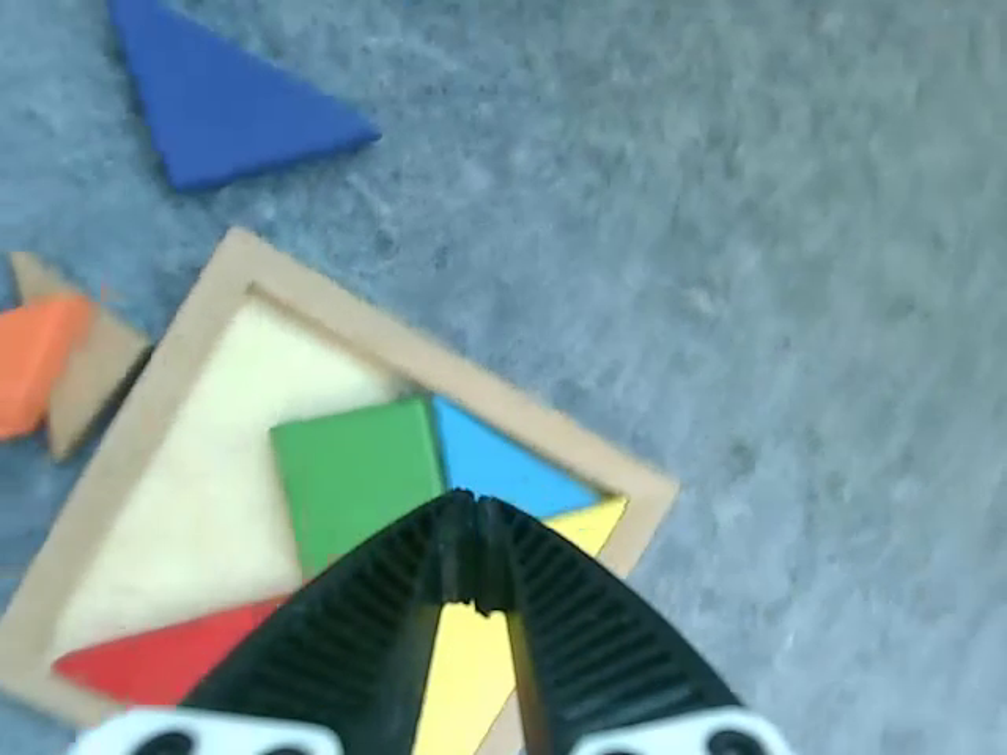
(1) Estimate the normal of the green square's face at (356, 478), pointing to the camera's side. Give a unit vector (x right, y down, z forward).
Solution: x=0.07, y=0.09, z=-0.99
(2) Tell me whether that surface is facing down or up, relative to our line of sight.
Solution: Down.
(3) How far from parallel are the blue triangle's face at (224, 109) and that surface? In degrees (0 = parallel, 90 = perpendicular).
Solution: 2 deg.
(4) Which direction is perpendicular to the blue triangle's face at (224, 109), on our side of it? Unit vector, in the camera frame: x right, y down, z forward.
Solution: x=0.08, y=0.12, z=-0.99
